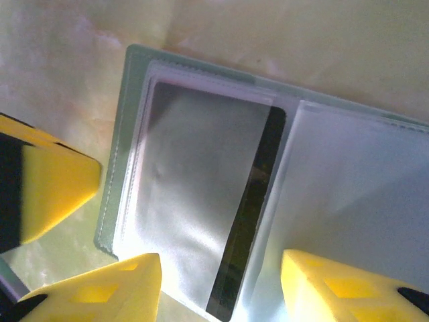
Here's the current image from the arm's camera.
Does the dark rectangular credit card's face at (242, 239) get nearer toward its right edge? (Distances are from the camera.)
Yes.
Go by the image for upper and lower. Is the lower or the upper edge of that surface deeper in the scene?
The lower edge.
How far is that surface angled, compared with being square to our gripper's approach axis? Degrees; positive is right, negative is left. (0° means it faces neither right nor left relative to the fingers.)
-23
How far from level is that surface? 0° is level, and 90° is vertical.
5°.
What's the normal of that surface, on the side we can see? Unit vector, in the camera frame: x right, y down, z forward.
(-0.39, 0.14, -0.91)
